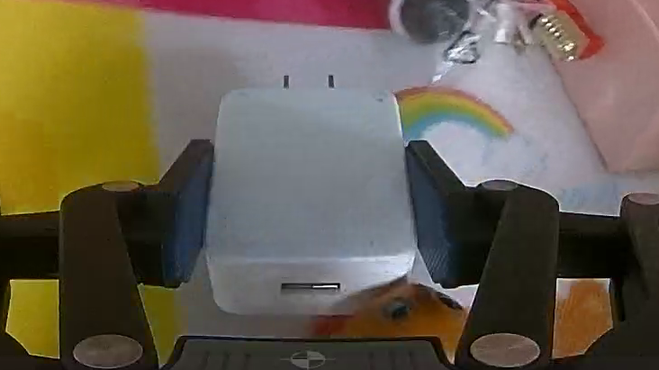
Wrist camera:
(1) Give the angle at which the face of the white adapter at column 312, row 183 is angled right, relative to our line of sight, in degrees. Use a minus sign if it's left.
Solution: 1
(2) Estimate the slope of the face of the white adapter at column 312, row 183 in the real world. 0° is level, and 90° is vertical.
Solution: 16 deg
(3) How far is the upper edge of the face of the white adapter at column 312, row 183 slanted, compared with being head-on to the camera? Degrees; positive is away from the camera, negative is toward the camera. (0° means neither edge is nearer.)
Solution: 37
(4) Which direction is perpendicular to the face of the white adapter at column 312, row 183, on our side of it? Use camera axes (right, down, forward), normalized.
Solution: x=0.03, y=-0.59, z=-0.80
